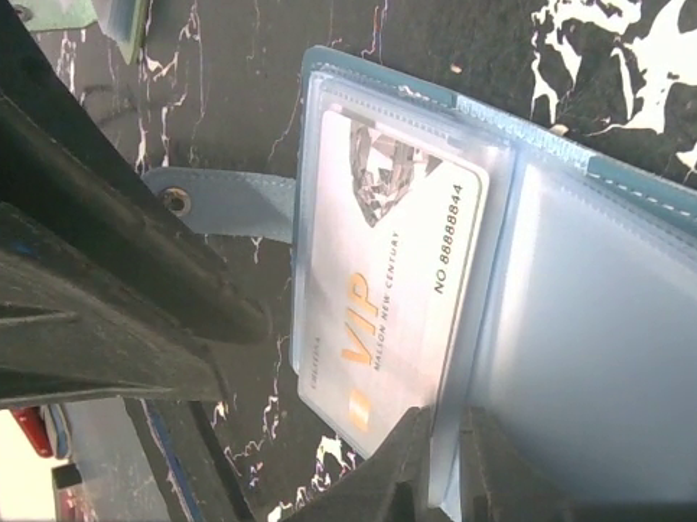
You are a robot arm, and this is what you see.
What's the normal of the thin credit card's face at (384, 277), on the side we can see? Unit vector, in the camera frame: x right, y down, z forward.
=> (-0.82, 0.15, -0.56)
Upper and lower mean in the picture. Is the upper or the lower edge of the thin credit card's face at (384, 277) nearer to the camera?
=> the upper edge
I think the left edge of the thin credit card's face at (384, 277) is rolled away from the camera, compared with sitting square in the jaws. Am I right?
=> yes
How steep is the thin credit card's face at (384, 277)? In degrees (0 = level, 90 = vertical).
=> 3 degrees
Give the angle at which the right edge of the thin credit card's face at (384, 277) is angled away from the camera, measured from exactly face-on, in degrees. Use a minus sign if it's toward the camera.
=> -53
